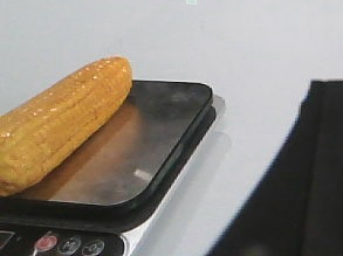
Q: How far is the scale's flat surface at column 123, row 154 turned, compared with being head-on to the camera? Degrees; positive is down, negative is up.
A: -55
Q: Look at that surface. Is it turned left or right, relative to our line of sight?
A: left
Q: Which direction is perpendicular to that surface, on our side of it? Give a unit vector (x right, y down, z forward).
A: x=-0.15, y=-0.83, z=-0.54
